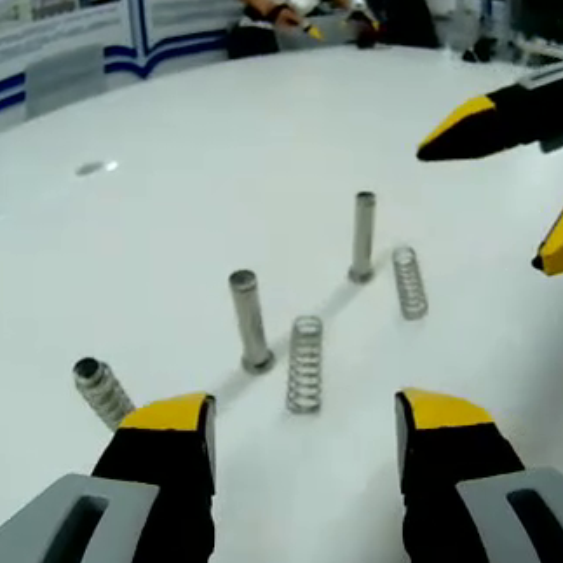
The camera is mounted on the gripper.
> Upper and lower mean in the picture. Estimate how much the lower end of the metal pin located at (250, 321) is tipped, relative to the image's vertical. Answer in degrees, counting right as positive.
11
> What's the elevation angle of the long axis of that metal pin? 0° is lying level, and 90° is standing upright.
89 deg
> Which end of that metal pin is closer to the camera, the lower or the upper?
upper
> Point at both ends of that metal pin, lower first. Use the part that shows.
(261, 372) and (240, 270)
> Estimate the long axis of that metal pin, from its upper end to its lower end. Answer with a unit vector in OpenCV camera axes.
x=0.07, y=0.74, z=0.67
